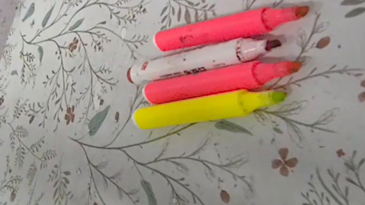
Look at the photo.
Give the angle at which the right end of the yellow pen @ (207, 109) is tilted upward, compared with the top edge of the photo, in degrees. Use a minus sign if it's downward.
9

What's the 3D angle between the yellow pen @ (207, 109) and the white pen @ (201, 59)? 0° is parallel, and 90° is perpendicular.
2 degrees

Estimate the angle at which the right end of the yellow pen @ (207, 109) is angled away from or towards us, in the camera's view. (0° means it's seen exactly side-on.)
39 degrees towards

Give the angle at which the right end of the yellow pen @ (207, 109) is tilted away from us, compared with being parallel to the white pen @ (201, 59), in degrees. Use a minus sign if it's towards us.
1

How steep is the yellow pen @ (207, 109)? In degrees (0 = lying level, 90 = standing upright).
2 degrees

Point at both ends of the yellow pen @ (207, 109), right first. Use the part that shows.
(286, 96) and (134, 120)

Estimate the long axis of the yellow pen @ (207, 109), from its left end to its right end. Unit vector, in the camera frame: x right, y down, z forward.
(0.75, -0.13, -0.65)

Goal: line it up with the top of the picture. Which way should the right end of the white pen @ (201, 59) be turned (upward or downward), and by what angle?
turn it 12 degrees down

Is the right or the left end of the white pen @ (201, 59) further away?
left

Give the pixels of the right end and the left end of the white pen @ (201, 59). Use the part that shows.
(281, 42) and (127, 75)

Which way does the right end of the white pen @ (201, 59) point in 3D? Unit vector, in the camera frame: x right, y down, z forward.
(0.74, -0.09, -0.66)

